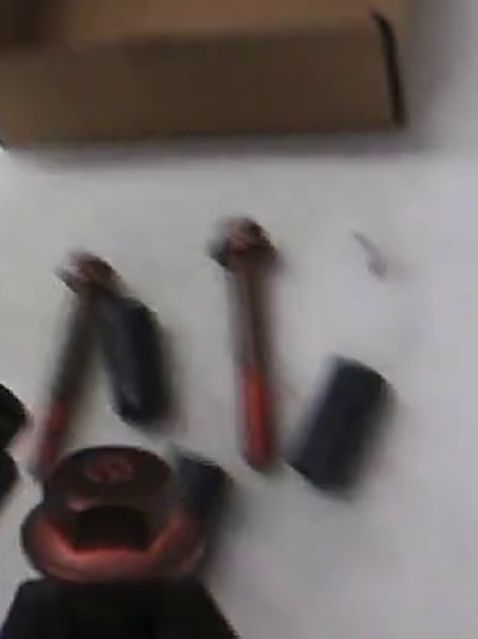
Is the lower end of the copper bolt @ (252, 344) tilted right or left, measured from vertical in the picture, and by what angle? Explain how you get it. Ends: lower (260, 468); upper (244, 219)
Result: right by 4 degrees
